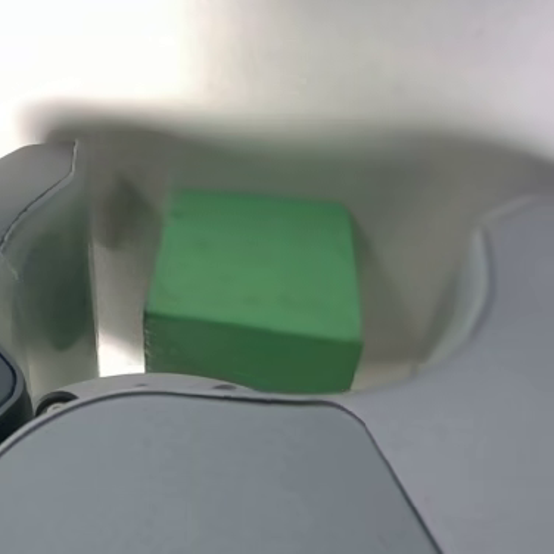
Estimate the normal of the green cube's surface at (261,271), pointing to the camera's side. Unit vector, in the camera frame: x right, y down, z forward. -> (0.12, -0.70, -0.70)
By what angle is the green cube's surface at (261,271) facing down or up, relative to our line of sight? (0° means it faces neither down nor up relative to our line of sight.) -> up by 45°
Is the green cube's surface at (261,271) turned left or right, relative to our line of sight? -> right
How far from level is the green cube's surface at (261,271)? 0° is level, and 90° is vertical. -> 90°
